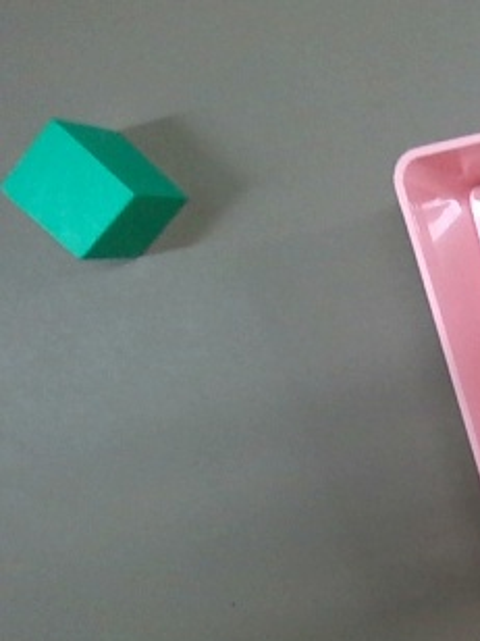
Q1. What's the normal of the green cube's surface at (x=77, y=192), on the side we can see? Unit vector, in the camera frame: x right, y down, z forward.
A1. x=-0.44, y=0.14, z=-0.89

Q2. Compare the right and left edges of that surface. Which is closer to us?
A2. the right edge

